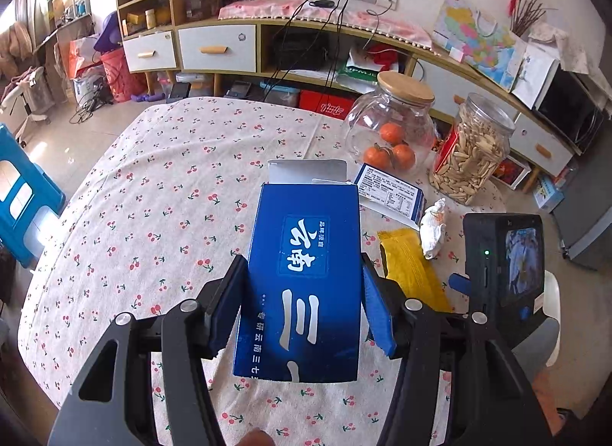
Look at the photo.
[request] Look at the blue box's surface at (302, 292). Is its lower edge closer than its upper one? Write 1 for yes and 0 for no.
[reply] 1
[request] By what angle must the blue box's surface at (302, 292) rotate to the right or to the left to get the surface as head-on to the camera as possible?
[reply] turn it 2 degrees to the right
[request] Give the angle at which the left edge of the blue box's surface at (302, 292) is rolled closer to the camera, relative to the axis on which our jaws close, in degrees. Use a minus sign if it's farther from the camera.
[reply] -3
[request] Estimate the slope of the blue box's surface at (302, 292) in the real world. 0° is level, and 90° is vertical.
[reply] 7 degrees
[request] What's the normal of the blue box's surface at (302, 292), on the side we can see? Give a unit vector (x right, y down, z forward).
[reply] [-0.02, -0.47, -0.88]
